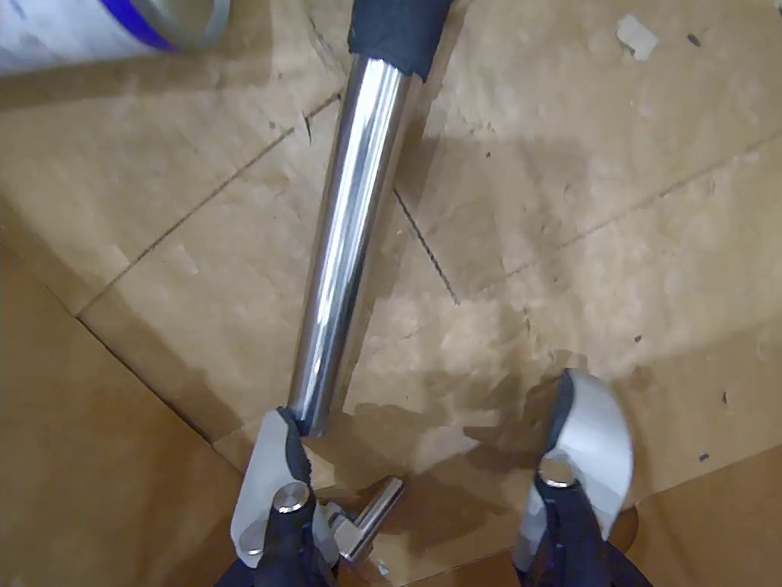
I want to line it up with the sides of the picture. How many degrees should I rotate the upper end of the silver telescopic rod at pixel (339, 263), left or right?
Turn it left by 12°
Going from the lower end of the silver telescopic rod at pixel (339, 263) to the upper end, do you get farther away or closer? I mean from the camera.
Closer
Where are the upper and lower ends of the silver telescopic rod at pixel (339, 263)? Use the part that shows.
(382, 61) and (306, 435)
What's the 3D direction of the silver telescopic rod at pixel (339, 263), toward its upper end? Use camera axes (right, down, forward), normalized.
x=0.27, y=-0.91, z=-0.31
